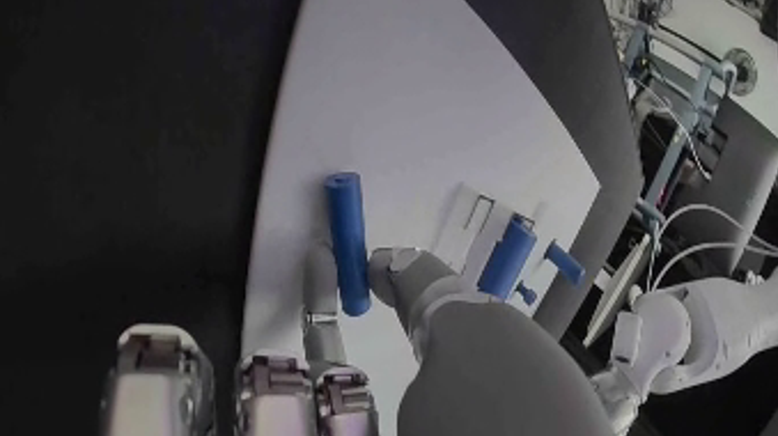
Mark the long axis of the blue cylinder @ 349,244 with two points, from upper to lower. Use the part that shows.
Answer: 341,172 and 357,315
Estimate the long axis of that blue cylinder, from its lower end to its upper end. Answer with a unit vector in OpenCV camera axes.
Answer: [-0.06, -0.92, -0.38]
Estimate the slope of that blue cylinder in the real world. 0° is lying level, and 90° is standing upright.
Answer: 11 degrees.
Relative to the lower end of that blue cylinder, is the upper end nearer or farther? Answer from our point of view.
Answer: Nearer.
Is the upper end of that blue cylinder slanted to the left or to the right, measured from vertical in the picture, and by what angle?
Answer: 6 degrees left.
